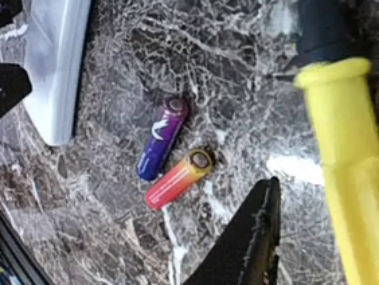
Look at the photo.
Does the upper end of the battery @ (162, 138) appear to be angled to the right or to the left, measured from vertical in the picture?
Right.

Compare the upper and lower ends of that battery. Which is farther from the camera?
Lower.

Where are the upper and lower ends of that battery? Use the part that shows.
(180, 97) and (144, 179)

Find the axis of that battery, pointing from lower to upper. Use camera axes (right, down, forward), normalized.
(0.34, -0.68, -0.64)

